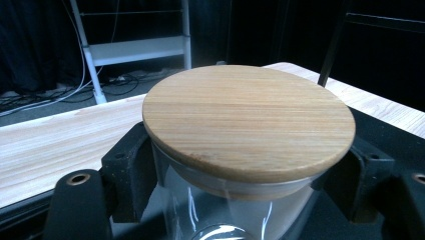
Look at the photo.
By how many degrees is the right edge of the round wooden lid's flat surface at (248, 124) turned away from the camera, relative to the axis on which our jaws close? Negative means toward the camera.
1
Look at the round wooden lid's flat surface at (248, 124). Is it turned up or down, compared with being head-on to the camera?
Up
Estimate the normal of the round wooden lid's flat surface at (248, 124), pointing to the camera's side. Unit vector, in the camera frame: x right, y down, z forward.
[0.02, -0.82, -0.58]
